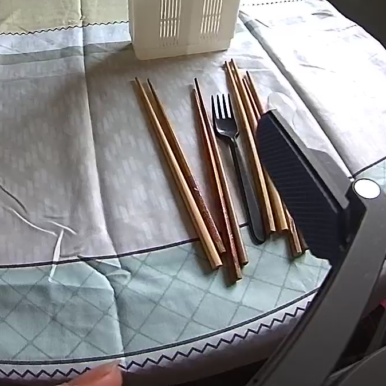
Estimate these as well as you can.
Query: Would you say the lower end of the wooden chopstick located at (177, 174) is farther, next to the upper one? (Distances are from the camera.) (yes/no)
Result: No.
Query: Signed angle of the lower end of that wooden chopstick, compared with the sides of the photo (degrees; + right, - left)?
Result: 24
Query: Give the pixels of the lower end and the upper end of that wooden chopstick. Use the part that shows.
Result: (218, 268) and (135, 78)
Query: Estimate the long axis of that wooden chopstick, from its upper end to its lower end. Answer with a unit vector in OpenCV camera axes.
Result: [0.37, 0.81, -0.46]
